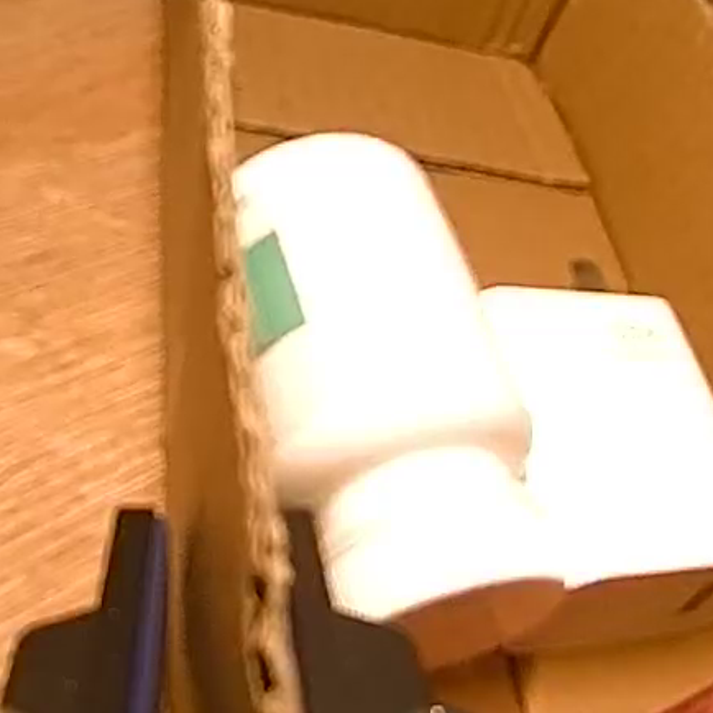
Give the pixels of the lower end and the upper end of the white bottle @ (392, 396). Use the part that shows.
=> (467, 660) and (309, 133)
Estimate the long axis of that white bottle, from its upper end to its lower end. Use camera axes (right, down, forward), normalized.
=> [0.25, 0.84, -0.48]
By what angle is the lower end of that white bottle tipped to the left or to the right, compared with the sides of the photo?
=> to the right by 17 degrees
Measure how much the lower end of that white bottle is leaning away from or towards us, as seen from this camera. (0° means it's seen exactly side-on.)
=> towards us by 28 degrees
